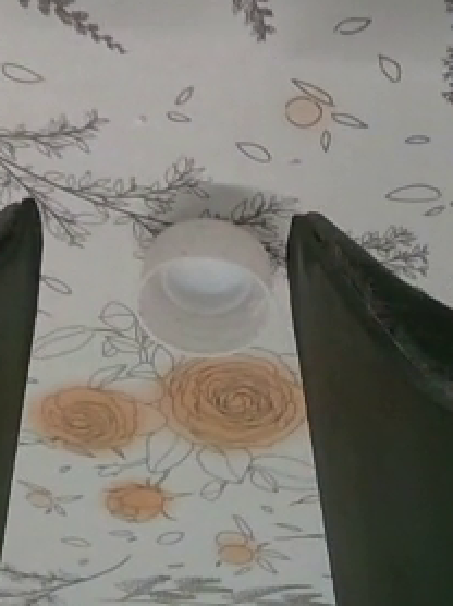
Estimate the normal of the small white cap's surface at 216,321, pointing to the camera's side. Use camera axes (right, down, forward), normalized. (0.07, 0.63, -0.77)
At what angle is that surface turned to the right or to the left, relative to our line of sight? Right by 4 degrees
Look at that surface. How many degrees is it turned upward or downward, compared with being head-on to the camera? Down by 41 degrees
